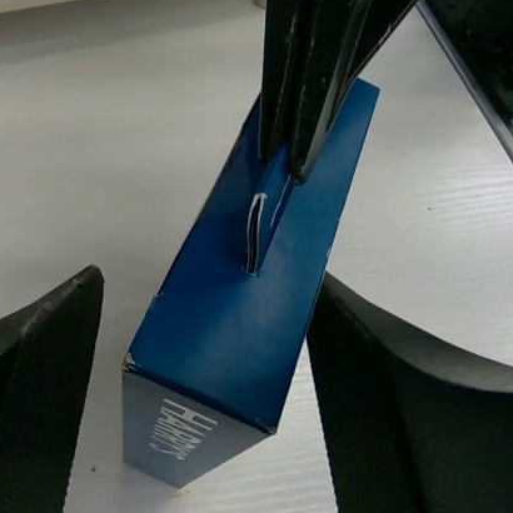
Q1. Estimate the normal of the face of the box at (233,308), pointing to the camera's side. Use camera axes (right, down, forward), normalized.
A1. (0.17, -0.41, -0.90)

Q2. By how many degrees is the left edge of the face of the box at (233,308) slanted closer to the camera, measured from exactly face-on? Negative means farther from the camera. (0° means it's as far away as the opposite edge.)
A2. 8

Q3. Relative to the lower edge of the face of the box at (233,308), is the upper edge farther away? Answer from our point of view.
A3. Yes.

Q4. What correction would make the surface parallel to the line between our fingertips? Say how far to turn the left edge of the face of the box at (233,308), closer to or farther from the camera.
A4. Turn it 4° farther from the camera.

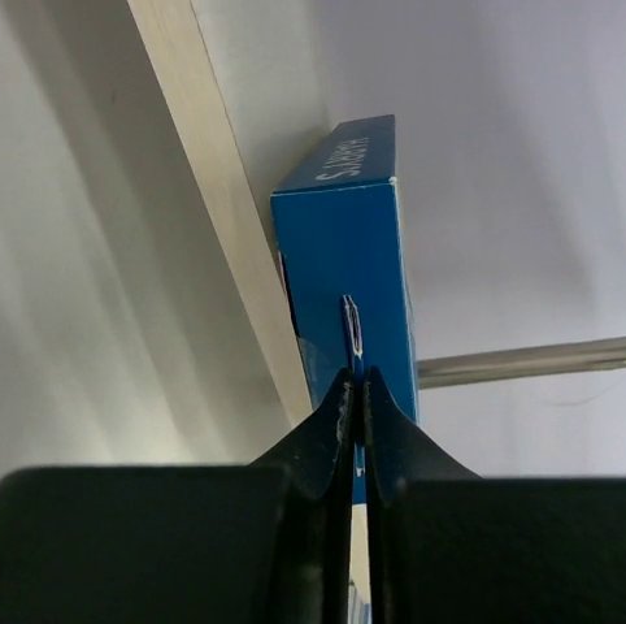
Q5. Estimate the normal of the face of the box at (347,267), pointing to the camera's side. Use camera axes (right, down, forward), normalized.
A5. (-0.09, 0.42, -0.90)

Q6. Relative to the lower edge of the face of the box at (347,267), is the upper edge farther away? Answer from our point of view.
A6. No.

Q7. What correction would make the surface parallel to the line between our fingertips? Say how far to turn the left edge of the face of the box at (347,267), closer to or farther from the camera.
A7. 0°.

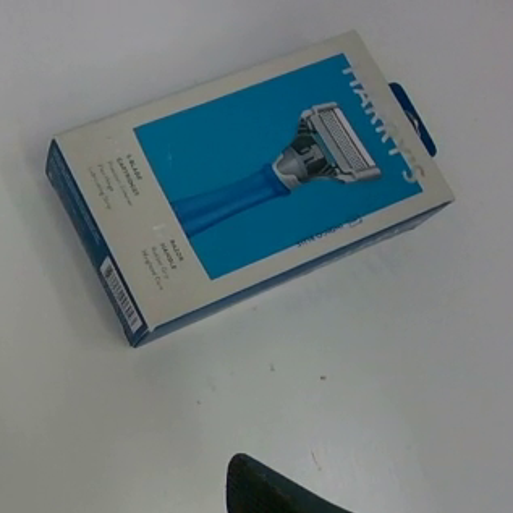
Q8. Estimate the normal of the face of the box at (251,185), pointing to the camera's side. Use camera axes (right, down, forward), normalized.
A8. (0.39, -0.38, -0.84)

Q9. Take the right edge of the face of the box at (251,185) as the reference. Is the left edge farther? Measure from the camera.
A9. No.

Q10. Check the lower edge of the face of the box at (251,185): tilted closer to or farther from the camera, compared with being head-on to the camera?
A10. Closer.

